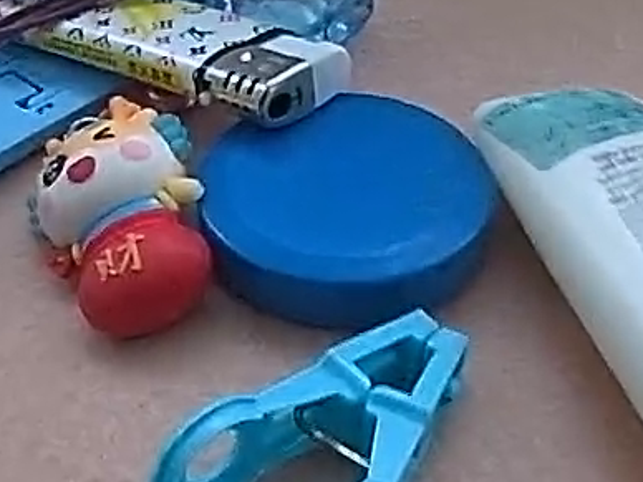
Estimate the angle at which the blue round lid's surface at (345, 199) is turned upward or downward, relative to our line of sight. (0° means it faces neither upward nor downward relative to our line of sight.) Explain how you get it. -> Normal (right, down, forward): (-0.02, -0.68, -0.74)
Result: 45° up
